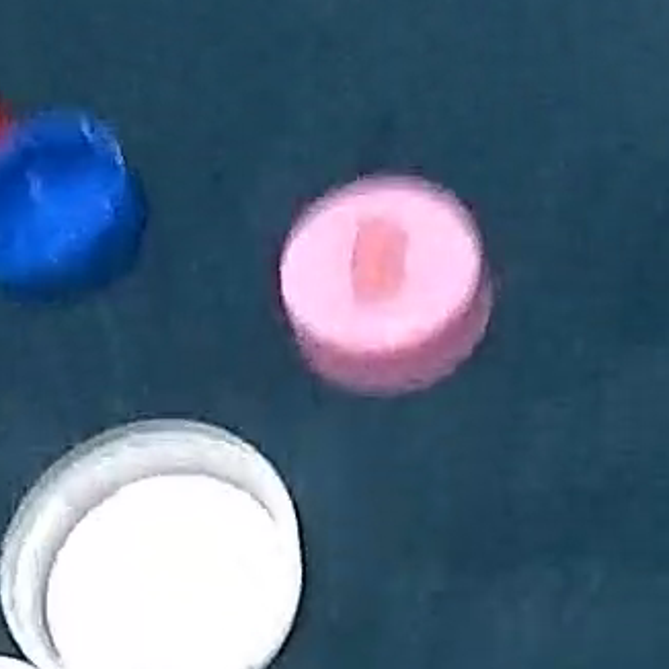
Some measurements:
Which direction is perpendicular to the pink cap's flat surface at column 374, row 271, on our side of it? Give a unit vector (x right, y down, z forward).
(-0.20, -0.45, -0.87)
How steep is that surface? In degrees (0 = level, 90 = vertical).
6 deg
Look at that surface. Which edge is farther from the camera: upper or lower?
the upper edge
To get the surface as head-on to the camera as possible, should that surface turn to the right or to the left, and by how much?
turn it to the right by 11 deg
